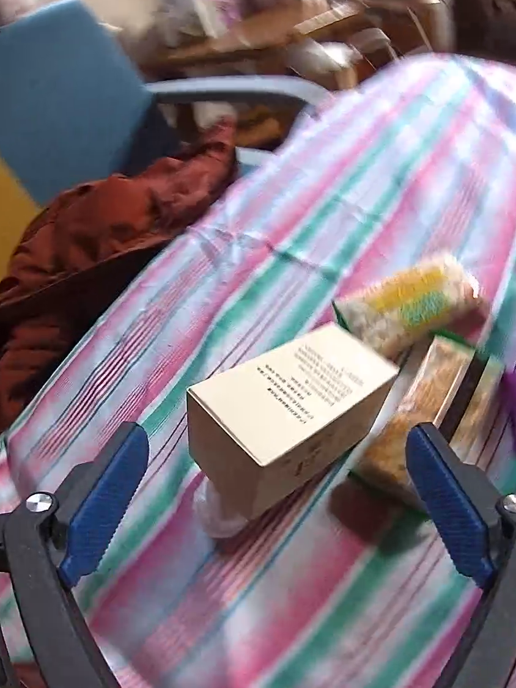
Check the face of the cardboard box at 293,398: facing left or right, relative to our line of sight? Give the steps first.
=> Normal (right, down, forward): (0.15, -0.75, -0.65)
Result: Right
